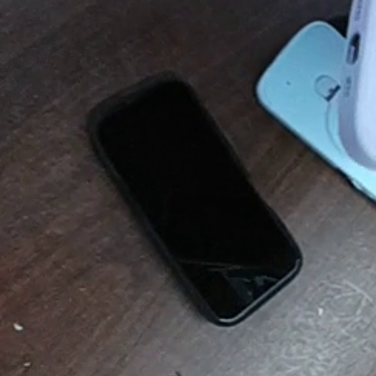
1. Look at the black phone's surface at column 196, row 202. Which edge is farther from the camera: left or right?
right
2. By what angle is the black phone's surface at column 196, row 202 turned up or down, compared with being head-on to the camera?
up by 11°
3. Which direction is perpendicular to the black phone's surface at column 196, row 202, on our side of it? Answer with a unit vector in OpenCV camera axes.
[0.23, -0.21, -0.95]
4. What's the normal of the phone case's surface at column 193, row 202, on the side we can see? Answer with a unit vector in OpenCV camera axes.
[0.23, -0.21, -0.95]
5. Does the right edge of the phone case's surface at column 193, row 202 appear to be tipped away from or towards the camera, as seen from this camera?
away
